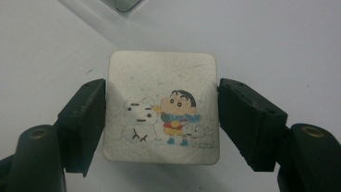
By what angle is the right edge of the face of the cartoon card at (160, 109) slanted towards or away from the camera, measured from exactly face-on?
2 degrees away
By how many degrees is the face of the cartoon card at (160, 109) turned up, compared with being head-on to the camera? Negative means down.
8
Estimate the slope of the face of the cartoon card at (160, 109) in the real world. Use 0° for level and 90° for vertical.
6 degrees
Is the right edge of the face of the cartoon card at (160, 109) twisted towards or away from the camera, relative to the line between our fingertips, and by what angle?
3 degrees towards
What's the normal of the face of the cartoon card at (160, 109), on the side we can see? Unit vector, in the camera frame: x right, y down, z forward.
[0.08, -0.20, -0.98]
